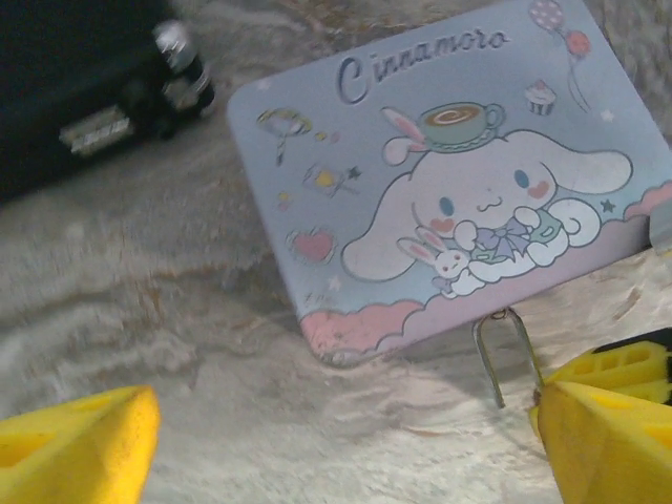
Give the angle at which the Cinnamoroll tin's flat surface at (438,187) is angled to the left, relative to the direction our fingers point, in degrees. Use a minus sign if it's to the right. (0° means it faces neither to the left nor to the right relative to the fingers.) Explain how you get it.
Normal (right, down, forward): x=-0.02, y=-0.23, z=-0.97
Fingers: x=0.01, y=-0.44, z=0.90
Result: 0
